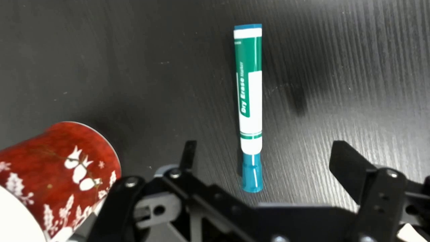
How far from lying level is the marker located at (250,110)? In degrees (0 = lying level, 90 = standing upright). 2 deg.
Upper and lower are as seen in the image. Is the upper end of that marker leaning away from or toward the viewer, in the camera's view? Toward the viewer.
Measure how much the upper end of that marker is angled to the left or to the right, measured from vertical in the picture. 2 deg to the left.
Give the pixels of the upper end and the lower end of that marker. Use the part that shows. (248,24) and (252,193)
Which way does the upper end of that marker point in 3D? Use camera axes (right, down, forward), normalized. [-0.08, -0.93, -0.37]
